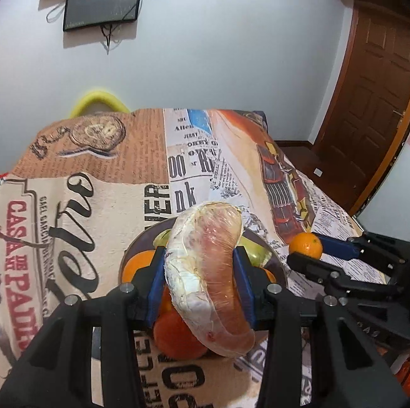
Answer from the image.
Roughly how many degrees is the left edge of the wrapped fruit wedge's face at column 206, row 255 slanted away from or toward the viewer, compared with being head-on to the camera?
24 deg toward the viewer
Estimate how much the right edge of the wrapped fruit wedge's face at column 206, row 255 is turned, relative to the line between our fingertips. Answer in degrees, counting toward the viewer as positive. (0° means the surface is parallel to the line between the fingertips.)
-20
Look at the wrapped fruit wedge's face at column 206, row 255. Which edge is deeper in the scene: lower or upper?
the upper edge
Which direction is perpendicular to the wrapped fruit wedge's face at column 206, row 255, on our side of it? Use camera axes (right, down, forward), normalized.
(0.37, -0.57, -0.73)
